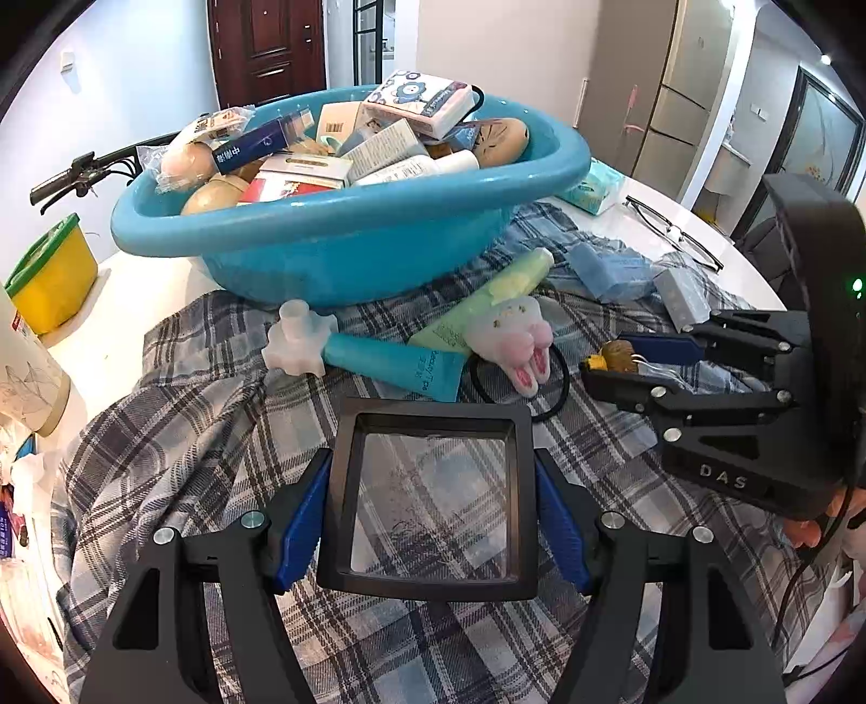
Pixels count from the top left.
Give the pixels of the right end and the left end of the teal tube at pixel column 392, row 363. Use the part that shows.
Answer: column 460, row 382 and column 324, row 345
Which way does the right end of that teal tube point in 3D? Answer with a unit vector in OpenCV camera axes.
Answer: (0.96, 0.26, -0.03)
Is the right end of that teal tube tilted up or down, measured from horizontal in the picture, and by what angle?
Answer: 15° down.
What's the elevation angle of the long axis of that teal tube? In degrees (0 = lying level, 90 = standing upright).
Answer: 4°.
